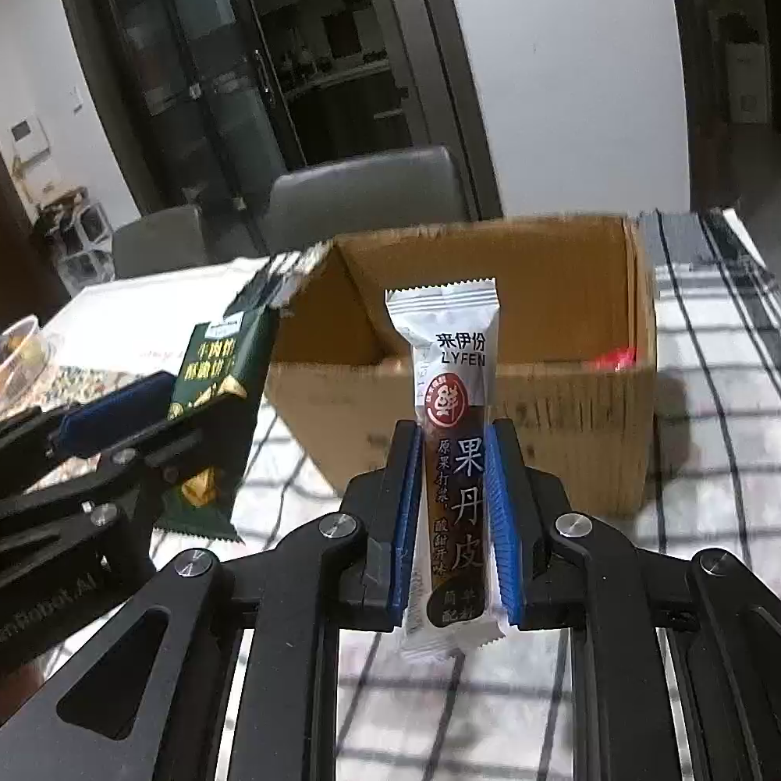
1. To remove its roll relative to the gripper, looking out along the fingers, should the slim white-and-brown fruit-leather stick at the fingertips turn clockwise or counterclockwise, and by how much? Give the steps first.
Ends: upper [451, 280]; lower [453, 655]
Axis, lower to upper (right, down, forward): (0.03, -0.98, 0.21)
Fingers: (0.12, -0.42, 0.90)
Result: turn it clockwise by 1°
